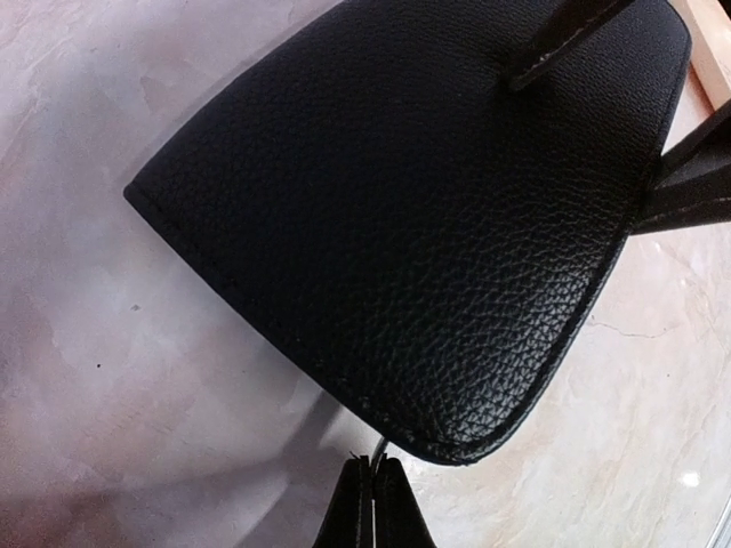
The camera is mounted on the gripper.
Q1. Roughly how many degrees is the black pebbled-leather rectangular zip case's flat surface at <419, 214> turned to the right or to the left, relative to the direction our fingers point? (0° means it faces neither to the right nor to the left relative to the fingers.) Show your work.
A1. Normal (right, down, forward): [0.08, -0.26, -0.96]
Fingers: [0.00, -0.44, 0.90]
Result: 7° to the right

